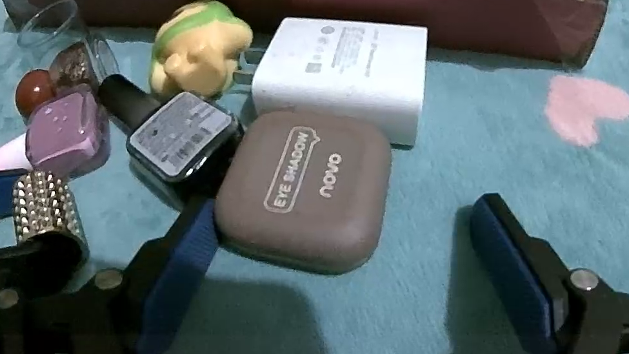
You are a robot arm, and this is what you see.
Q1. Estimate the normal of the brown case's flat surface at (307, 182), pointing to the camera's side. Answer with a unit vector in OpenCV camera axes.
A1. [-0.09, -0.53, -0.84]

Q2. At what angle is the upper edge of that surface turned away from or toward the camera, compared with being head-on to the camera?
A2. 31° away from the camera

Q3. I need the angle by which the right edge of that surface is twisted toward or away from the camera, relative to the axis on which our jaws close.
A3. 2° toward the camera

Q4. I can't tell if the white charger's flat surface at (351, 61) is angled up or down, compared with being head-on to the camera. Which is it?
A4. up

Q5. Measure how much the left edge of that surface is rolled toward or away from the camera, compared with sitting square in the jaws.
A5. 3° away from the camera

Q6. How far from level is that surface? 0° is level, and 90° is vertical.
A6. 1°

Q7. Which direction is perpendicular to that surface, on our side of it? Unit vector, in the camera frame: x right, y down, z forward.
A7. [-0.11, -0.53, -0.84]

